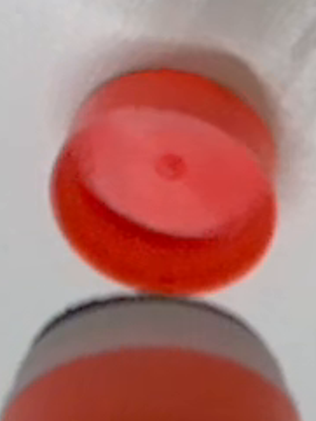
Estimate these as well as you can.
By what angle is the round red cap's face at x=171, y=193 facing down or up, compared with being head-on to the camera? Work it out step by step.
Normal (right, down, forward): (-0.14, 0.66, -0.74)
Result: 41 degrees down
